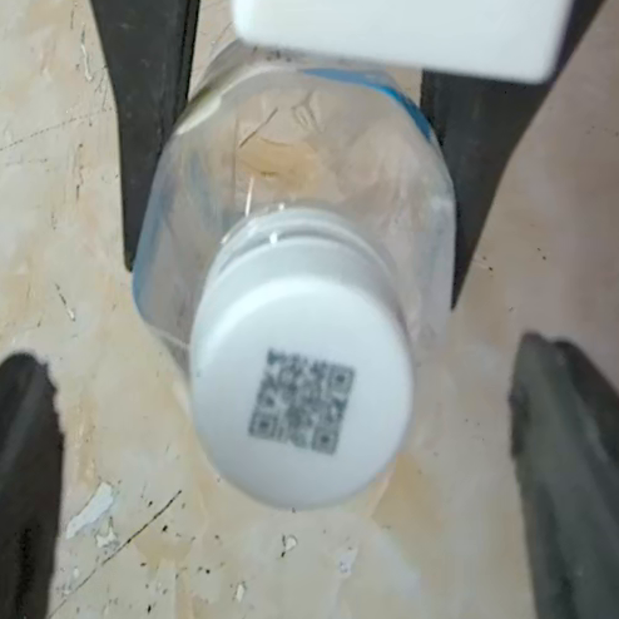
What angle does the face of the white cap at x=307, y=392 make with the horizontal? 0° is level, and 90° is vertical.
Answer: 32 deg
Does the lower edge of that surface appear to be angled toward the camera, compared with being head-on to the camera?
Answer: no
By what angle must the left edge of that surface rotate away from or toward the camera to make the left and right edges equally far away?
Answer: turn it 1 deg away from the camera
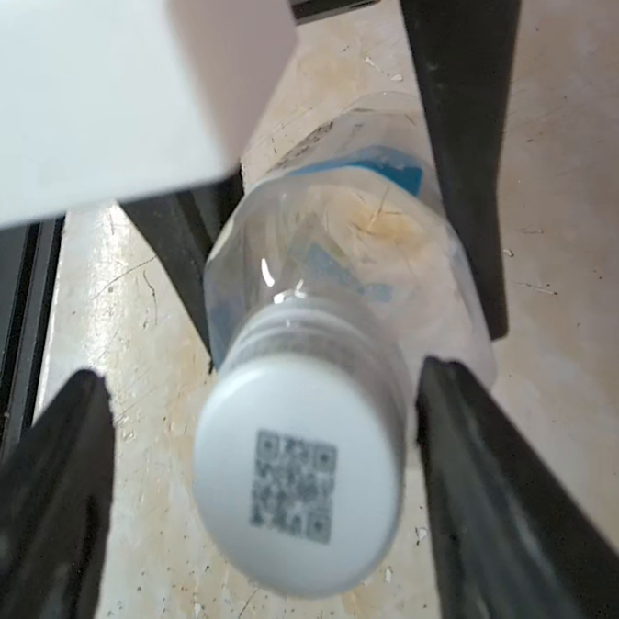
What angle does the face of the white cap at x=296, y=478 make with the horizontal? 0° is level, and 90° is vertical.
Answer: 25 deg
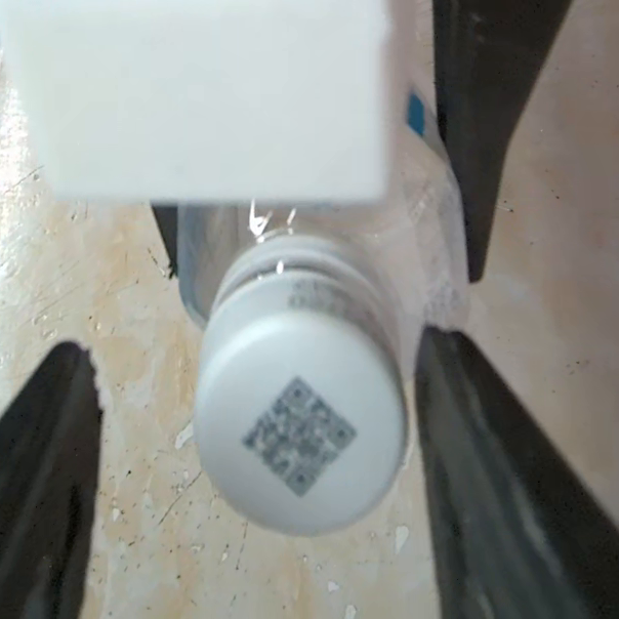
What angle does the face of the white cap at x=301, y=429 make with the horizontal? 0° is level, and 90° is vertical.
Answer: 32 deg
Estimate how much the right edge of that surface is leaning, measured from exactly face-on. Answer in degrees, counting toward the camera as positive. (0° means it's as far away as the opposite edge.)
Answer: 5
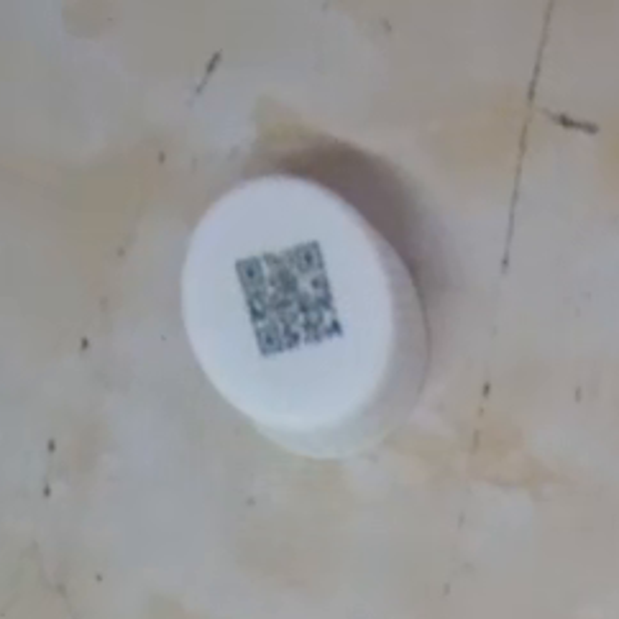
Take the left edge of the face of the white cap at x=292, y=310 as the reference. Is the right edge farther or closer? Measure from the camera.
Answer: closer
